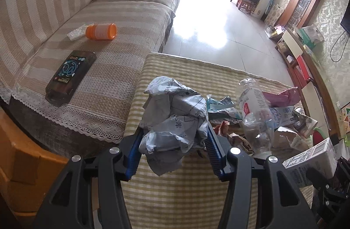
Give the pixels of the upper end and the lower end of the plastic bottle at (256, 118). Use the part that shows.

(245, 79) and (263, 159)

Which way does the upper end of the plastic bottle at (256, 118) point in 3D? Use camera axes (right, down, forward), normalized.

[0.01, -0.92, 0.40]

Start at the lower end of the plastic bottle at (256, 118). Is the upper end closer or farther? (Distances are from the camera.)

farther

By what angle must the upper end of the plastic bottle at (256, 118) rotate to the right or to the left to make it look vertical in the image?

turn it to the right by 13 degrees

